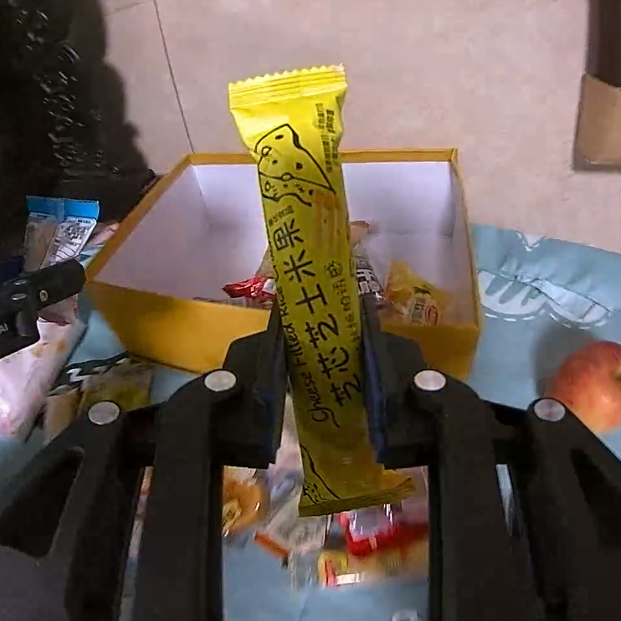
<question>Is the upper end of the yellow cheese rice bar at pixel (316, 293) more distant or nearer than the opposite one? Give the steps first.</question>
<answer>Ends: upper (288, 69); lower (348, 512)
Axis, lower to upper (right, down, forward): x=-0.13, y=-0.97, z=-0.19
Result: nearer</answer>
